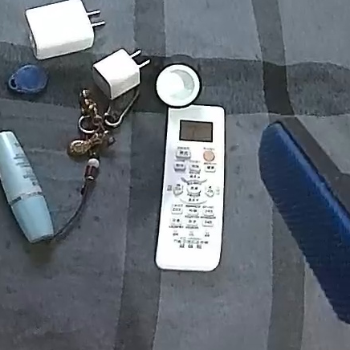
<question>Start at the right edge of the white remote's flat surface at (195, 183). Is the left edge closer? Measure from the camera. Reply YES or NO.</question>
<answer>YES</answer>
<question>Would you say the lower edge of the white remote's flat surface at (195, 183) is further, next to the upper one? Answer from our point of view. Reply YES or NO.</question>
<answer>NO</answer>
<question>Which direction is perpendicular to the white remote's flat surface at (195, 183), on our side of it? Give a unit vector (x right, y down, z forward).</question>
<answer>(0.17, -0.31, -0.93)</answer>
